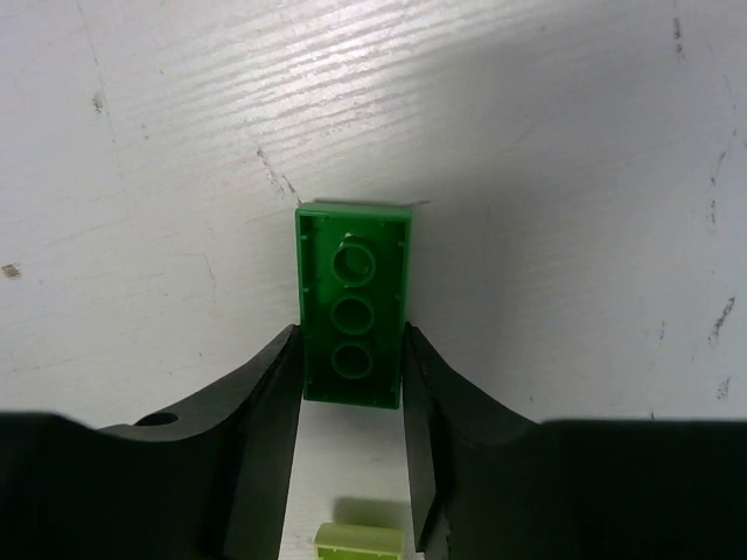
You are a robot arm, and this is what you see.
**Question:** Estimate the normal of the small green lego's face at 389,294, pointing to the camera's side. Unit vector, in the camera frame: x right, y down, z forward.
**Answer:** [-0.11, 0.36, -0.93]

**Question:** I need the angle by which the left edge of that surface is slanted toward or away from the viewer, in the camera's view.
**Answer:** away by 5°

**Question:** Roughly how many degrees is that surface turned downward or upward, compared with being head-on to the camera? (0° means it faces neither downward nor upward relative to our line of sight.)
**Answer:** down by 23°

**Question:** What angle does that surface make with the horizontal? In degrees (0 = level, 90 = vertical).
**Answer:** 2°

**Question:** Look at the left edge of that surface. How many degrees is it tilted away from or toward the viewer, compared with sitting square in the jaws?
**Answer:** away by 6°

